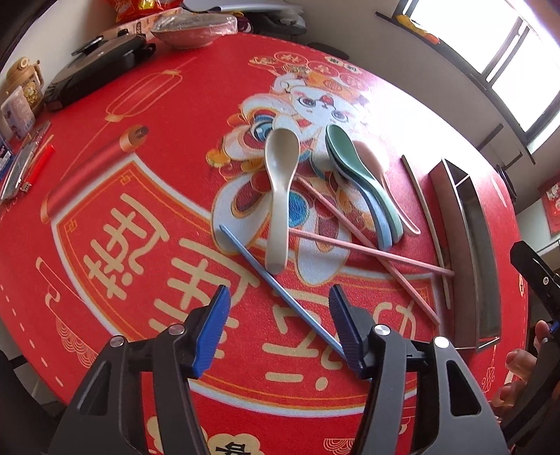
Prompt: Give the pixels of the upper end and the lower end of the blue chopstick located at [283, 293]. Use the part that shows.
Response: [219, 224] and [350, 358]

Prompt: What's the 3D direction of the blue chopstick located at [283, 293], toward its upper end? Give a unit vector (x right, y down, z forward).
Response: x=-0.69, y=-0.70, z=0.19

